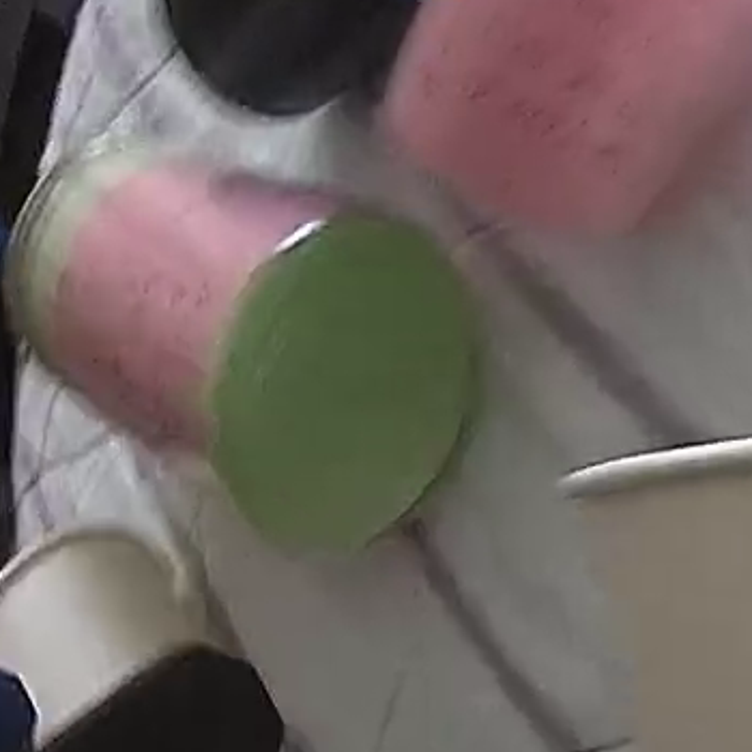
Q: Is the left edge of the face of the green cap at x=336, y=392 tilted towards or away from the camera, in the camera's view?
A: Towards the camera.
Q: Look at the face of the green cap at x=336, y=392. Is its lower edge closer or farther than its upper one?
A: Farther.
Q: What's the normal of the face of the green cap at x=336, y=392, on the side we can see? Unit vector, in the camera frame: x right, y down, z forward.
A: x=0.52, y=0.23, z=-0.82
